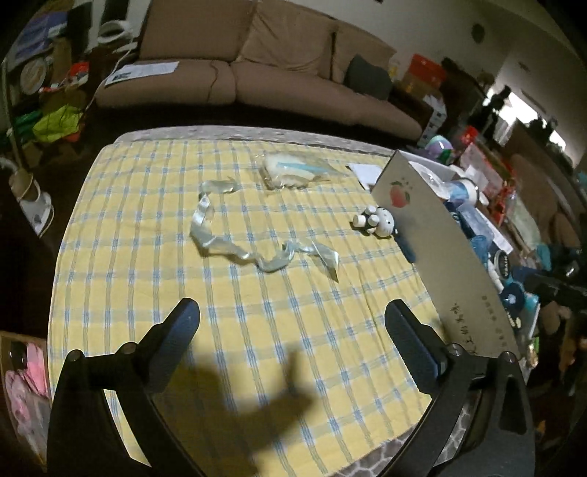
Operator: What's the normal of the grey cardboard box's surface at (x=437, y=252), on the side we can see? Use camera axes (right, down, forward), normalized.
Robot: (-0.92, 0.07, -0.38)
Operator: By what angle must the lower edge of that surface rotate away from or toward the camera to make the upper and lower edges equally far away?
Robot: Turn it 7 deg toward the camera.
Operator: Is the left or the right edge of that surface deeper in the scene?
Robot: Left.
